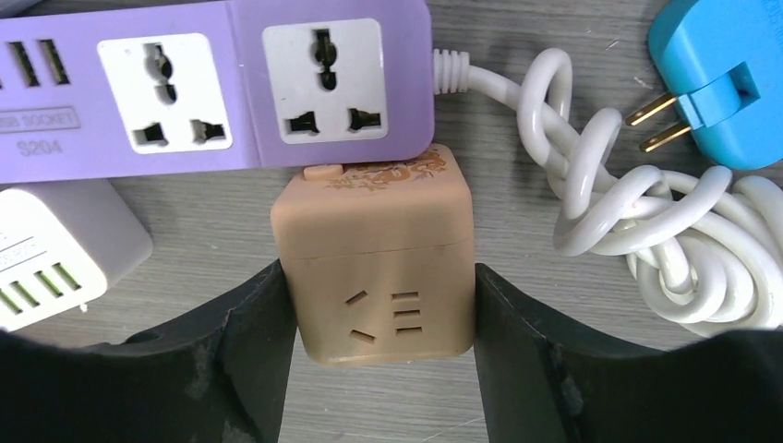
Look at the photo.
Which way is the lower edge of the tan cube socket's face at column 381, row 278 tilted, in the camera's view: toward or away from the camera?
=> Away from the camera.
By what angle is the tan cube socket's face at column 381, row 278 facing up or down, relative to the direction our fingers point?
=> Up by 29 degrees.
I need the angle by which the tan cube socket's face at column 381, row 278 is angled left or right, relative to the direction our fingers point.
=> Left by 1 degree.
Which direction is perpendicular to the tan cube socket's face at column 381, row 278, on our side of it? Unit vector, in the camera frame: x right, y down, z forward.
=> [-0.02, 0.36, -0.93]
